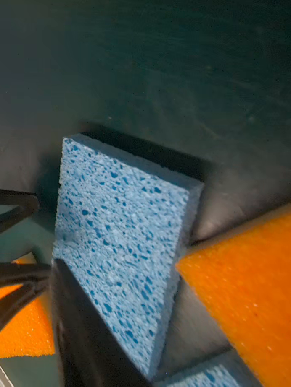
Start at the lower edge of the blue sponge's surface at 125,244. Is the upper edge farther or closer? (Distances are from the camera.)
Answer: Closer
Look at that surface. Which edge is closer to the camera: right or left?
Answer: The right edge
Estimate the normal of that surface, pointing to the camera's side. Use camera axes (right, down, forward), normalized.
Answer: x=-0.51, y=0.28, z=-0.81
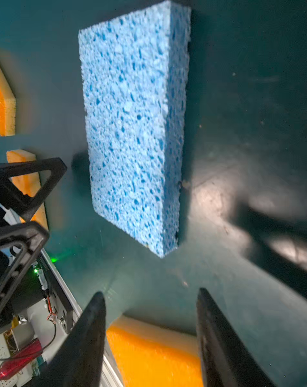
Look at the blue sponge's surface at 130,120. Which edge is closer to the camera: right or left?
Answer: The right edge
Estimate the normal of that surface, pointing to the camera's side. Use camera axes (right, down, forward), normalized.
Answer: x=-0.69, y=0.27, z=-0.68
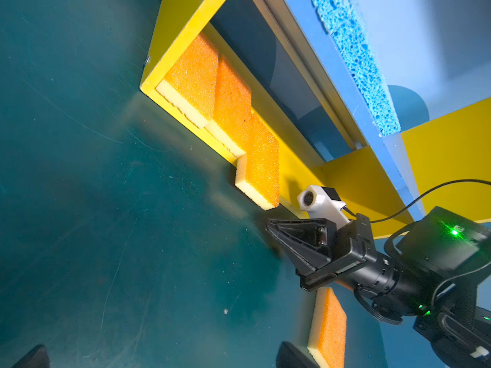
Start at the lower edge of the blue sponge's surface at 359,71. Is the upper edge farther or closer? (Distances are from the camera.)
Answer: Closer
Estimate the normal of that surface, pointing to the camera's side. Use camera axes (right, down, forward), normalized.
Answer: x=0.02, y=0.84, z=-0.54
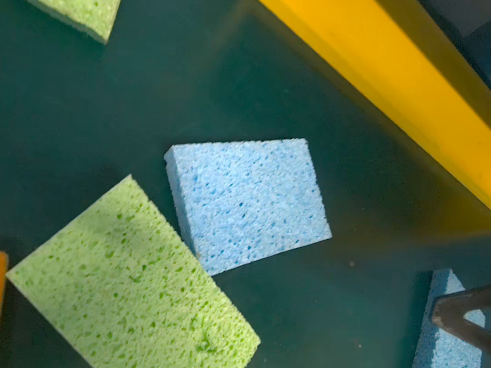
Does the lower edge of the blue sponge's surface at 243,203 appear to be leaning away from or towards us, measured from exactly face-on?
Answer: Towards us
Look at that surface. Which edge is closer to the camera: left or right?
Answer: The left edge
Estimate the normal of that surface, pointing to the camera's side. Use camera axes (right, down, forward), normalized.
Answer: x=0.59, y=-0.27, z=-0.77
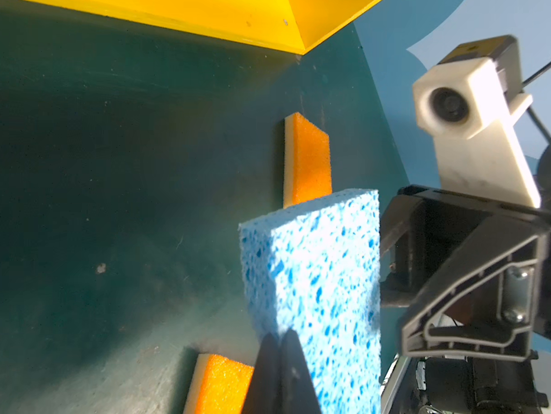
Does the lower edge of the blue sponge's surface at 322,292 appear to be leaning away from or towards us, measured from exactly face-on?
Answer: Away from us
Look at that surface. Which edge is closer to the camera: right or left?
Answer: The left edge
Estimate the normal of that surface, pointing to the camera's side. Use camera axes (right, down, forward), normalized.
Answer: x=0.63, y=0.15, z=-0.76
